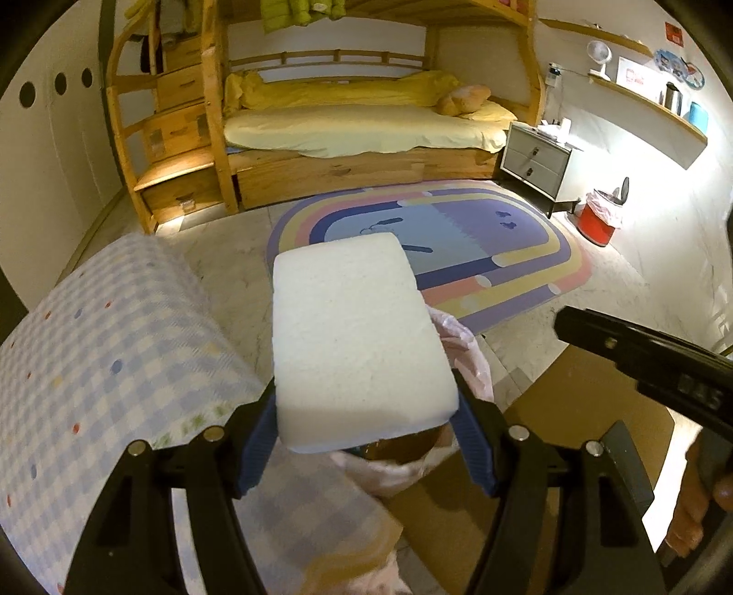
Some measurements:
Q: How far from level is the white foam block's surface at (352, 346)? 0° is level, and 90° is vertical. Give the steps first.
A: Normal (right, down, forward): x=0.01, y=-0.62, z=-0.78
Up: x=0.04, y=-0.69, z=-0.73
Result: 5 degrees
